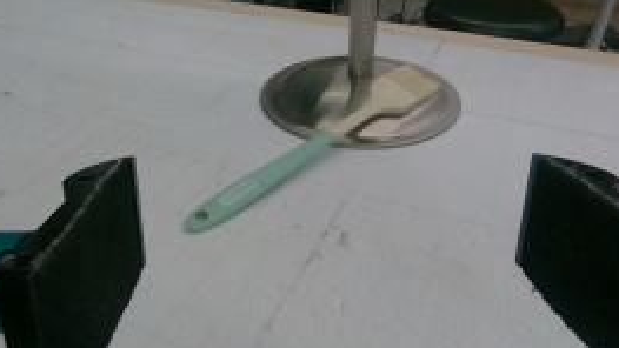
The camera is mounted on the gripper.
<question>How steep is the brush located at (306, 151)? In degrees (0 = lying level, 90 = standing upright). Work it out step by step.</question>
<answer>Ends: right (429, 70); left (187, 230)
Axis, left to right (right, down, forward): (0.64, -0.45, 0.62)
Up: (0.01, -0.82, -0.57)
Result: 1°</answer>
